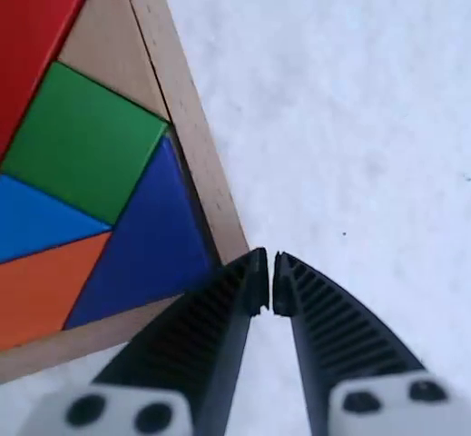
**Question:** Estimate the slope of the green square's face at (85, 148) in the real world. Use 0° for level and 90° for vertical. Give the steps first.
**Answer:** Normal (right, down, forward): (-0.03, 0.08, -1.00)
Up: (-0.05, 0.05, -1.00)
Result: 2°.

